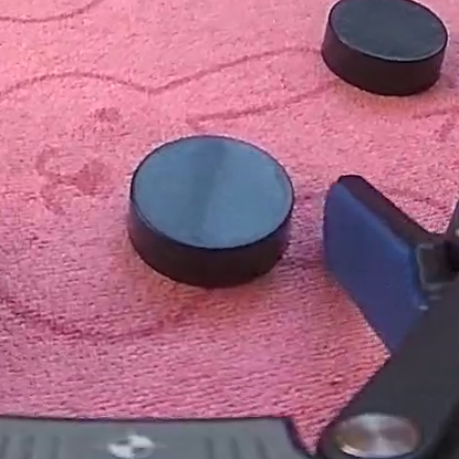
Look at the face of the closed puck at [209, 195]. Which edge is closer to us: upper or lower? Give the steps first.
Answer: Normal (right, down, forward): x=0.08, y=-0.66, z=-0.74
Result: The lower edge.
